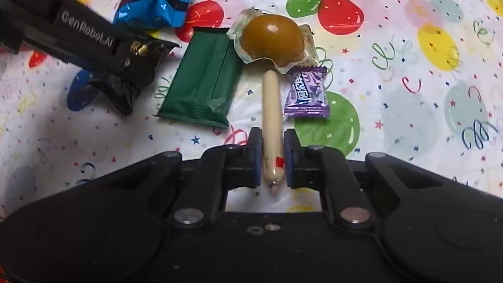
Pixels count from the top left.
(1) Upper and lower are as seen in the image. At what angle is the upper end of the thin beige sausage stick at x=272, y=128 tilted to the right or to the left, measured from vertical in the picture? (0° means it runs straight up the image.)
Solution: Left by 3 degrees
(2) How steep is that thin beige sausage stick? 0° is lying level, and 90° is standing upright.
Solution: 23 degrees
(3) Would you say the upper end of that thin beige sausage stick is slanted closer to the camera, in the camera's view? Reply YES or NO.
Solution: NO
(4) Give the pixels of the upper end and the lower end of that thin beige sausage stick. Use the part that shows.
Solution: x=270, y=69 and x=275, y=186
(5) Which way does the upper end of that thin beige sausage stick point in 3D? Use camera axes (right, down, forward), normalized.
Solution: (0.03, -0.71, 0.70)
